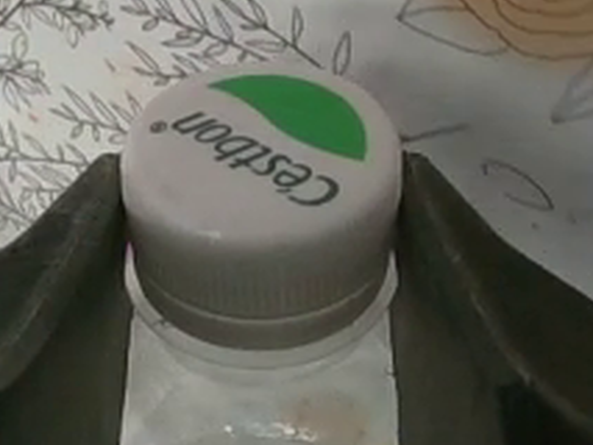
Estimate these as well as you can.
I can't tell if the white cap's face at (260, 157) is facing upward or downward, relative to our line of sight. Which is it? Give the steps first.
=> Normal (right, down, forward): x=-0.01, y=-0.68, z=-0.73
Result: Up
